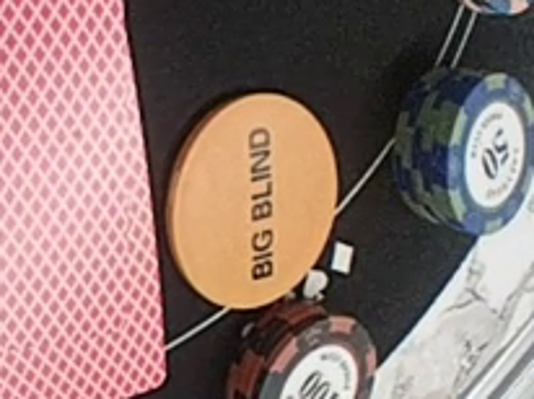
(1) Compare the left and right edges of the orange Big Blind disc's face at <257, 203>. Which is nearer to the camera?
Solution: left
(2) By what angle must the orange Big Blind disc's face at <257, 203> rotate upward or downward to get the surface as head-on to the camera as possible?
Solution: turn it up by 15 degrees
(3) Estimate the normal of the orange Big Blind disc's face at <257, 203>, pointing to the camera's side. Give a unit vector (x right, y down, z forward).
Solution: x=0.61, y=0.21, z=-0.76
